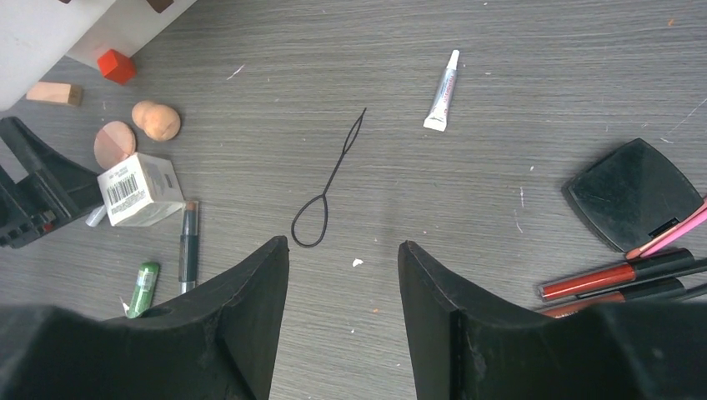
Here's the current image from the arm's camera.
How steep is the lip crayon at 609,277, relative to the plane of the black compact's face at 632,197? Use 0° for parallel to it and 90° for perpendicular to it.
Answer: 2°.
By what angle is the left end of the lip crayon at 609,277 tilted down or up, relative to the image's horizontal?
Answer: 13° down.
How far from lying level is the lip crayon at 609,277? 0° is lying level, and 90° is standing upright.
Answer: 2°.
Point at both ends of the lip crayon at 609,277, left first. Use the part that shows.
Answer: 539,294 and 693,257
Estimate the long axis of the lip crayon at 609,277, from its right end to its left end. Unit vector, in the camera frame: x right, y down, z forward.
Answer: [-0.91, 0.32, 0.26]
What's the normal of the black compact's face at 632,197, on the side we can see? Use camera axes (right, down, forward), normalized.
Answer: [-0.27, -0.08, -0.96]
